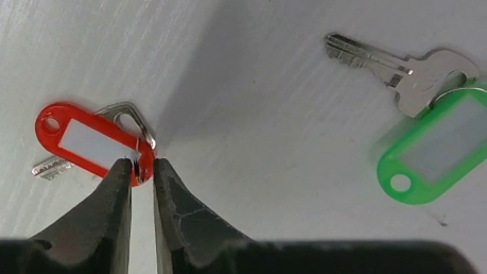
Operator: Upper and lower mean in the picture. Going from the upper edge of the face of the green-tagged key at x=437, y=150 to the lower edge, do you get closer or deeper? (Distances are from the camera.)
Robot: Deeper.
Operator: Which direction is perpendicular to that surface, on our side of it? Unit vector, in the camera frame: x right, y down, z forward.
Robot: x=-0.19, y=0.17, z=-0.97
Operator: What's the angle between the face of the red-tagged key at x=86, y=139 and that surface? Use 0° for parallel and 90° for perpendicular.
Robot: 26 deg.
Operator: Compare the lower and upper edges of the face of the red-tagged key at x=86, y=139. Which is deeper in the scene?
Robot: Lower.
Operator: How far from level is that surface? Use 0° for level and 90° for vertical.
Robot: 4 deg.
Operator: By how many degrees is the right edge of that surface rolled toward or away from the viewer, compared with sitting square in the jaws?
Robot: Toward by 4 deg.
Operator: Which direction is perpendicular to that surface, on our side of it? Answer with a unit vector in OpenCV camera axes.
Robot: x=0.13, y=0.47, z=-0.87
